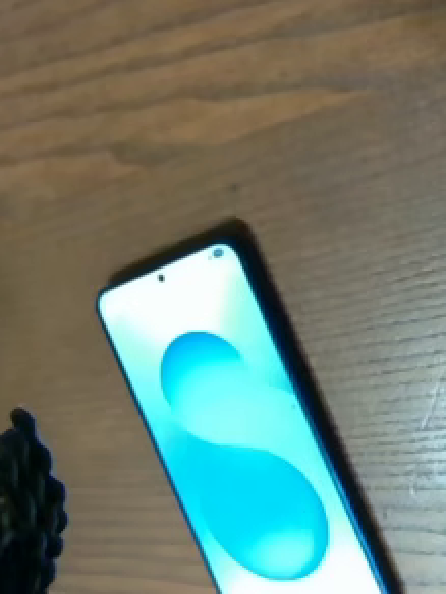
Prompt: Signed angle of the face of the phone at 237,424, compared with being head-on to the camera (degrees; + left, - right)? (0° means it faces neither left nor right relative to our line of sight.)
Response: 35

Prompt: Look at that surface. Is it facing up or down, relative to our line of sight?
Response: down

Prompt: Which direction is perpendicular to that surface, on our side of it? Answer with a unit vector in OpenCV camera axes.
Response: [-0.54, 0.26, -0.80]

